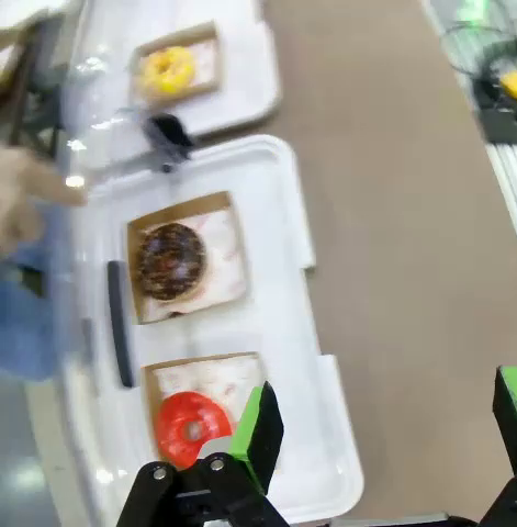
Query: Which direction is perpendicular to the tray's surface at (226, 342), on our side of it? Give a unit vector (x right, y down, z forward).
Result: (-0.06, -0.29, -0.96)
